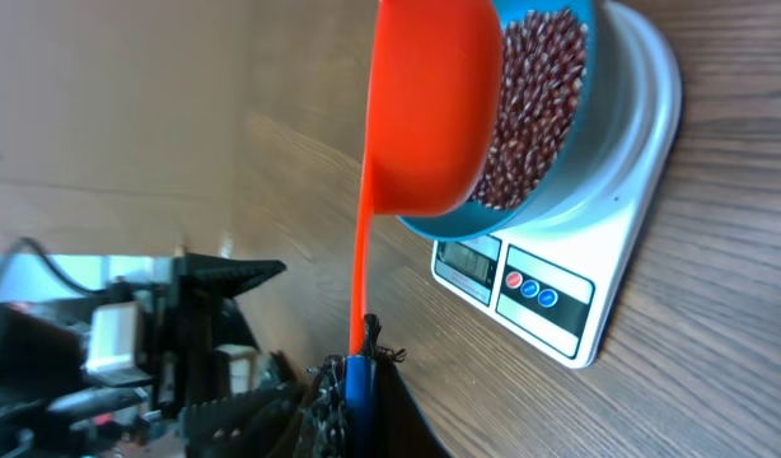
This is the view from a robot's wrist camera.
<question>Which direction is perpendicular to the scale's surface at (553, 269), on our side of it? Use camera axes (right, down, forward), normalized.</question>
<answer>(-0.82, 0.04, -0.57)</answer>
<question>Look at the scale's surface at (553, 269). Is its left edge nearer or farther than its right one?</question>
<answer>Farther</answer>
